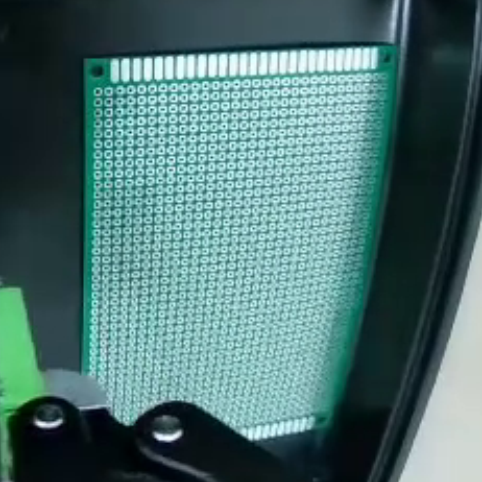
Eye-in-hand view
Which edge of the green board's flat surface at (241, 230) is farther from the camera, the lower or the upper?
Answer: the lower edge
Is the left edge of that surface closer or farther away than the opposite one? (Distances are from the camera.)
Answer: closer
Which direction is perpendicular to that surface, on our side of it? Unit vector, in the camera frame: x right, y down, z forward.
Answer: [0.31, 0.46, -0.83]
